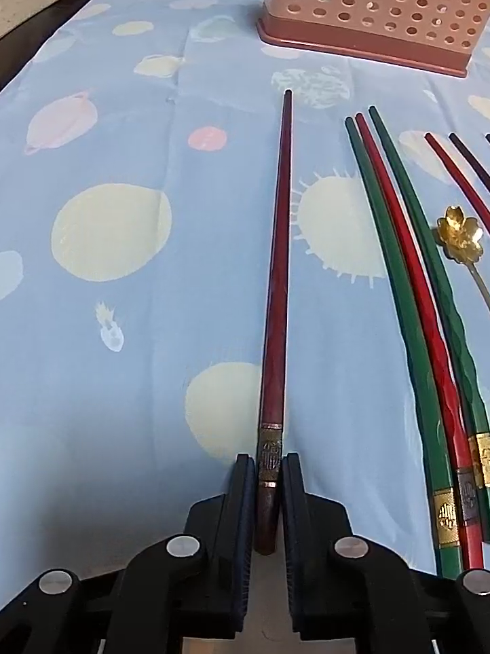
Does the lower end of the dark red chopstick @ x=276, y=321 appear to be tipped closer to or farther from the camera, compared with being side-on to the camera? Closer to the camera
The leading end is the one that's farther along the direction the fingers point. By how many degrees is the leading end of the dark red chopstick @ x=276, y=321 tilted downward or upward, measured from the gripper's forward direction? Upward by 49°
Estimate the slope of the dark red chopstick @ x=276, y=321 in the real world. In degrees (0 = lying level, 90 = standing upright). 1°
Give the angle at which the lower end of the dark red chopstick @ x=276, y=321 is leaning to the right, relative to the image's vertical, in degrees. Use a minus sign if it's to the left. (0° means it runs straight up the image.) -3
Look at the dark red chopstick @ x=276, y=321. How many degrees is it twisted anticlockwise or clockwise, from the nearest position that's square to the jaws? Clockwise by 4°
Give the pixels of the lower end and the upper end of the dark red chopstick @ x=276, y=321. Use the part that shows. x=263, y=554 and x=288, y=89
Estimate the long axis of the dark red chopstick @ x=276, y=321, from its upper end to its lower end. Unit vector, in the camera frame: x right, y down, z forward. (-0.08, 0.87, -0.49)
